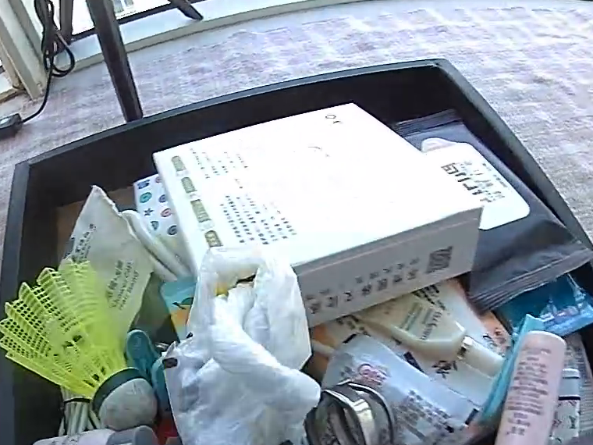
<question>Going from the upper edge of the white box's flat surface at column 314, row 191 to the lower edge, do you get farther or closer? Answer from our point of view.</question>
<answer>Closer</answer>
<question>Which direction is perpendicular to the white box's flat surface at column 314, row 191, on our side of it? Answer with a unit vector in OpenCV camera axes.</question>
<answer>x=-0.06, y=-0.77, z=-0.63</answer>
